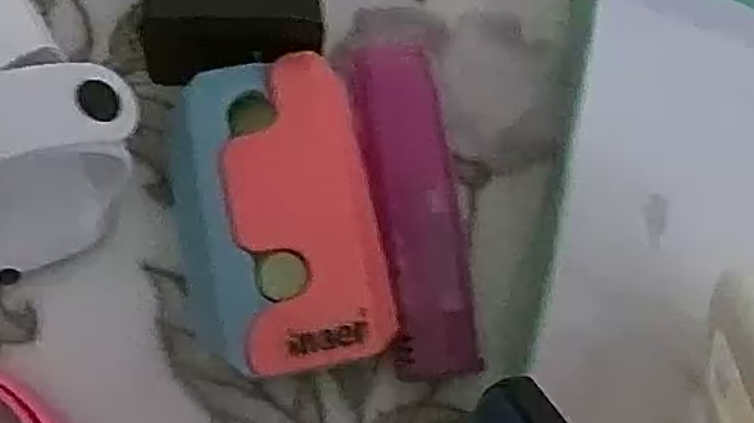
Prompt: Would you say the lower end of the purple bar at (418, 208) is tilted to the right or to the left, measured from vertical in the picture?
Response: To the right

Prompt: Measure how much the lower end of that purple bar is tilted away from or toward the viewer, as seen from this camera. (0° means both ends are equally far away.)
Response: 16 degrees toward the viewer

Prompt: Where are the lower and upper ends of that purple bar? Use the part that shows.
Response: (447, 377) and (382, 40)

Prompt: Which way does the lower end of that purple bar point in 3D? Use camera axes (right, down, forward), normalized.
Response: x=0.17, y=0.95, z=-0.27

